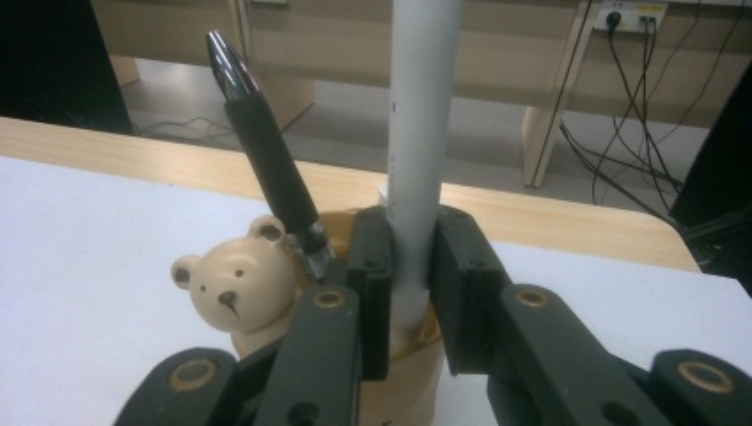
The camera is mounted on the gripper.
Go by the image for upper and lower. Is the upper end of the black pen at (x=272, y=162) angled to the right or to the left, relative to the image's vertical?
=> To the left.
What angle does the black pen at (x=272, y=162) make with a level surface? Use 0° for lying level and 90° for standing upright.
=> 65°.
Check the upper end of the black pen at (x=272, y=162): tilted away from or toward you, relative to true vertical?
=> Away from me.
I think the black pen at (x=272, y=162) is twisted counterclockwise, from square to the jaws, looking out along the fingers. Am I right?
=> Yes.
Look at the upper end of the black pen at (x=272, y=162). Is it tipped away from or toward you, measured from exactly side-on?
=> Toward me.
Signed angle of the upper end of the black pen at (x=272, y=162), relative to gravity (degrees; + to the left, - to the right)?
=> 18
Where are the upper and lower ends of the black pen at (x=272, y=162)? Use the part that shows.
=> (x=211, y=31) and (x=326, y=276)
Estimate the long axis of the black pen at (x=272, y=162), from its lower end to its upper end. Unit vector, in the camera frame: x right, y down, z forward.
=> (-0.34, -0.87, -0.36)
